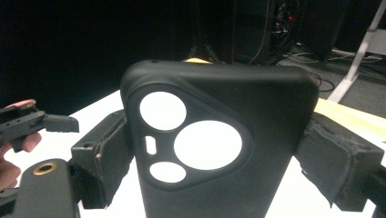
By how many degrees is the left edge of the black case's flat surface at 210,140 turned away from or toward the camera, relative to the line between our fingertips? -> 0°
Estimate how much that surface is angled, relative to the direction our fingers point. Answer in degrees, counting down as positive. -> 8
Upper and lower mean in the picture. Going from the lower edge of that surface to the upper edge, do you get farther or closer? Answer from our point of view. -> closer
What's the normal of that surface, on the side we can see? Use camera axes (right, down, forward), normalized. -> (0.01, 0.43, -0.90)
